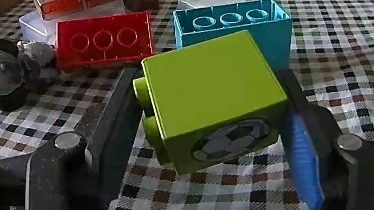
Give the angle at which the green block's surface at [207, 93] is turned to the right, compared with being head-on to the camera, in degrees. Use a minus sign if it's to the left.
-2
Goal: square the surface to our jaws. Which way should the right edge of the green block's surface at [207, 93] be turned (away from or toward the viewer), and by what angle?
Turn it away from the viewer by 2°
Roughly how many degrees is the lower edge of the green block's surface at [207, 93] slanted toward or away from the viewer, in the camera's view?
Toward by 31°
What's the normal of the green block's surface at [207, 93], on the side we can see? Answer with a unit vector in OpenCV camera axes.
x=-0.08, y=-0.48, z=-0.87
